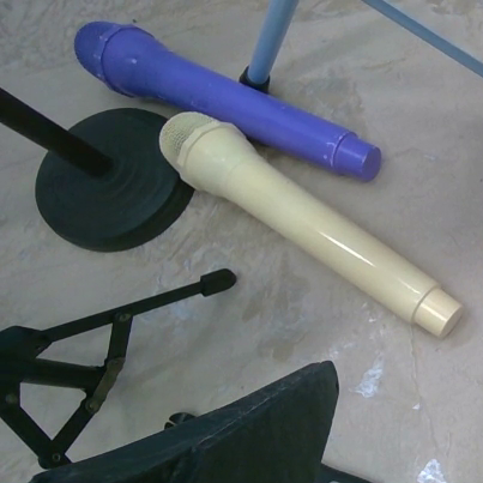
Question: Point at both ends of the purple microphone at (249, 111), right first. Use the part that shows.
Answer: (379, 167) and (76, 36)

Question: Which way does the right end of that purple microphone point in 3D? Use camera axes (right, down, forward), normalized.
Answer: (0.75, 0.38, -0.54)

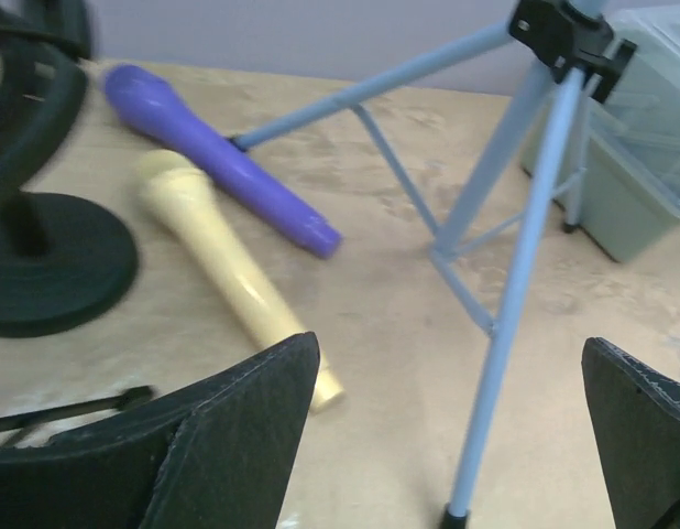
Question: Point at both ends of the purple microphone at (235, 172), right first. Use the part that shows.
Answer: (335, 251) and (108, 73)

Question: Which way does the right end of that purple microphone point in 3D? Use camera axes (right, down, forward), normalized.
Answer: (0.77, 0.62, -0.16)

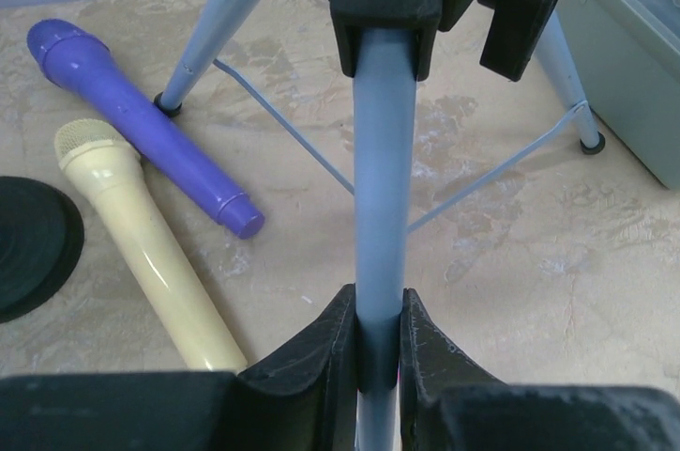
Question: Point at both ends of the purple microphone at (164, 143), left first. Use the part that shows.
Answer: (36, 23) and (256, 232)

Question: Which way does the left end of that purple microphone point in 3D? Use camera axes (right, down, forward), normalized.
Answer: (-0.71, -0.65, 0.25)

